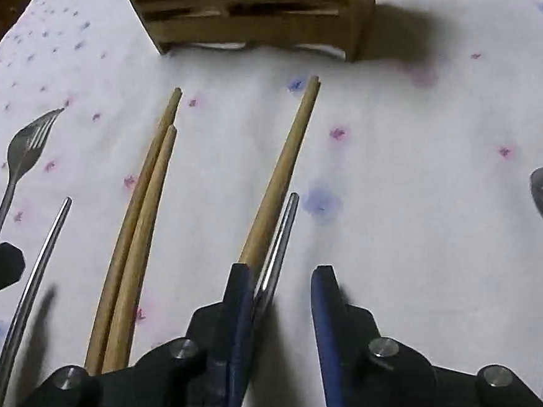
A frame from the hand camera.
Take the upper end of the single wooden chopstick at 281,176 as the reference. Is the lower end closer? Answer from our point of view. yes
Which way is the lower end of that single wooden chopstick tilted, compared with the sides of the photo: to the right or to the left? to the left
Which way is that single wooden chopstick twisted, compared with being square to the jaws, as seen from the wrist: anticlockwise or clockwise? clockwise
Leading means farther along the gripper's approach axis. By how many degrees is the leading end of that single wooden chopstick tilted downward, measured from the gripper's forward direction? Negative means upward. -43
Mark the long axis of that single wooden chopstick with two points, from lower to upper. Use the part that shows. 246,275 and 315,76
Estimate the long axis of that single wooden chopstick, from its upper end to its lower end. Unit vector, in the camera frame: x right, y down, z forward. [-0.30, 0.84, -0.45]
